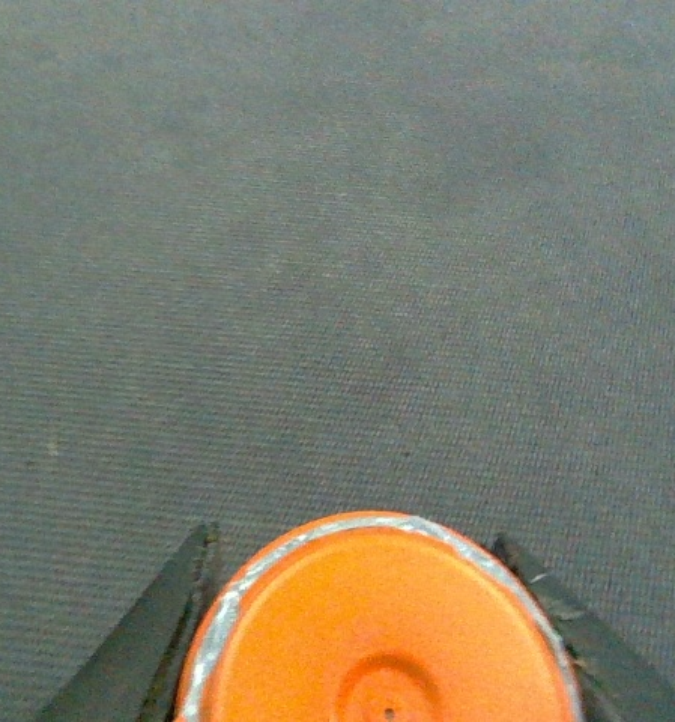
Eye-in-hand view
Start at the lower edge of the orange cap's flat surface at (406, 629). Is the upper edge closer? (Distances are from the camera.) No.
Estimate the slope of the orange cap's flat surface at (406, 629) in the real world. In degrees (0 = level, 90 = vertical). 7 degrees.
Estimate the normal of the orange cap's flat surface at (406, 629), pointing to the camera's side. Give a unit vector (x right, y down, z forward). [0.00, -0.65, -0.76]
